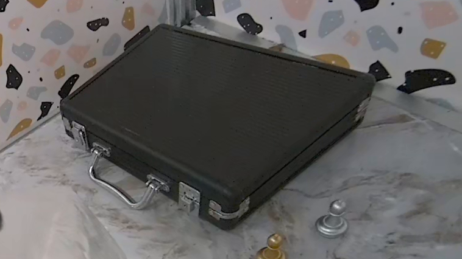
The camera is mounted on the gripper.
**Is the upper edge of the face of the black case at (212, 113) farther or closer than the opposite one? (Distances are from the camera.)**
Farther

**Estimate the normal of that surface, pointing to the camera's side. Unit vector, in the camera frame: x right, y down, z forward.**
x=0.01, y=-0.76, z=-0.65

